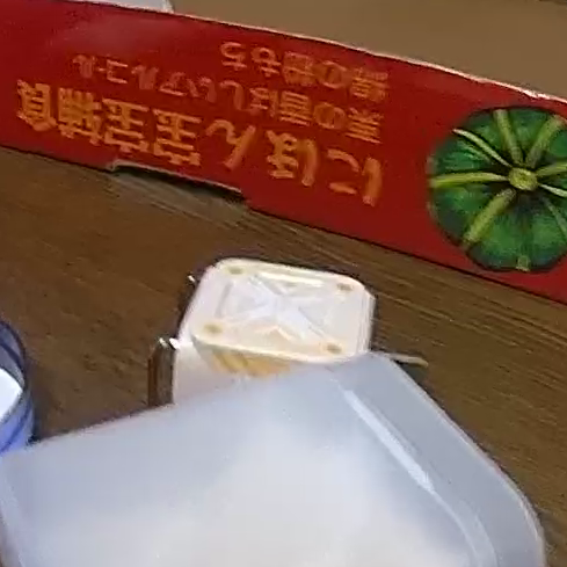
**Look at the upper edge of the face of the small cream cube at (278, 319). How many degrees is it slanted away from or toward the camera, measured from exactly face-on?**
56 deg away from the camera.

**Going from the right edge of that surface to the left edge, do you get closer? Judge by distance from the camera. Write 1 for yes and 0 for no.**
1

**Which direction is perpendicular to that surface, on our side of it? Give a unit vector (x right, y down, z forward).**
x=0.08, y=-0.85, z=-0.52

